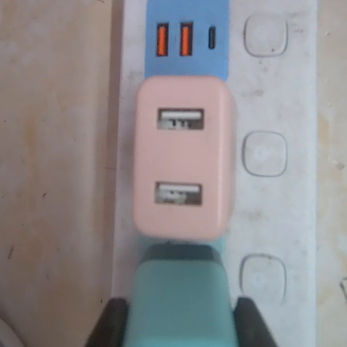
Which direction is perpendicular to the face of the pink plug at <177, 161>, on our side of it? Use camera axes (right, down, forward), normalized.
x=-0.19, y=0.06, z=-0.98
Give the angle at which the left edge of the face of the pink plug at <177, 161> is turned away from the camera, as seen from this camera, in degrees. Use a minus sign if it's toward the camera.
10
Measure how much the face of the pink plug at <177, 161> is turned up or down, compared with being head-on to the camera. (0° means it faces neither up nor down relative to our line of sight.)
2° down
